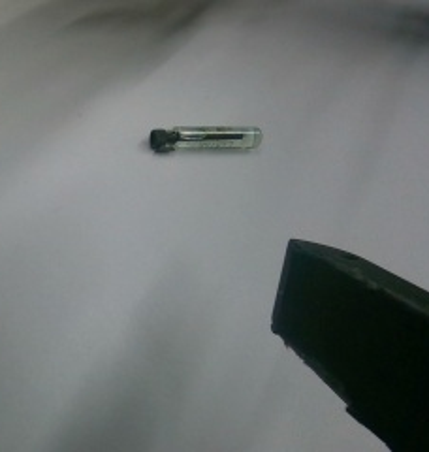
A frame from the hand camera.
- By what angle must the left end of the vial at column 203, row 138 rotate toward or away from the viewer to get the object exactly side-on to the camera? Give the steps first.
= Ends: left column 149, row 139; right column 262, row 138
Axis, right to left (right, down, forward): (-0.86, 0.04, -0.51)
Result: turn it 29° away from the viewer
